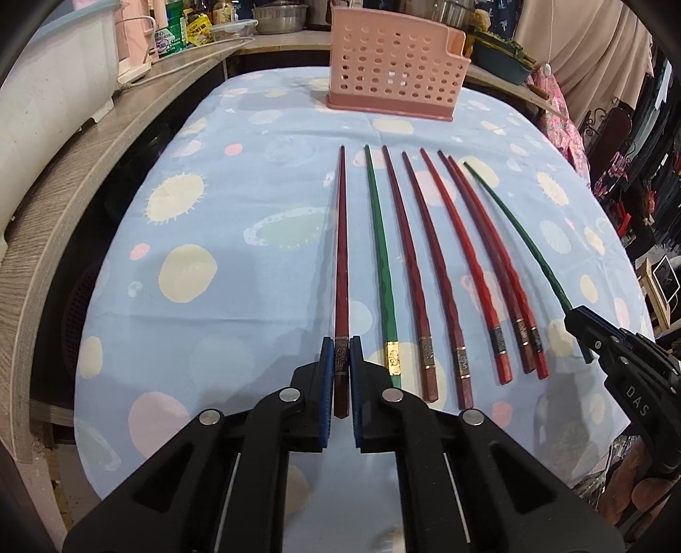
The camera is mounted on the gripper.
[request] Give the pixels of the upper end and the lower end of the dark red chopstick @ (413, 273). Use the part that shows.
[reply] (383, 145) and (431, 402)
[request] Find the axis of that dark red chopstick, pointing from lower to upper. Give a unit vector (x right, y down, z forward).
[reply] [-0.03, -0.87, 0.49]
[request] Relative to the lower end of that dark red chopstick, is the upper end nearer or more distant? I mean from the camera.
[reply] more distant
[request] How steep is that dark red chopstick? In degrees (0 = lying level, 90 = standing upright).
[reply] 0°
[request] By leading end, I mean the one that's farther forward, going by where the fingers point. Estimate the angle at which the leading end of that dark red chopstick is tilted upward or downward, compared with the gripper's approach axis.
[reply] 45° upward
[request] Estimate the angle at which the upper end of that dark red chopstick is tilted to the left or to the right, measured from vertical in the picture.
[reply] 11° to the left
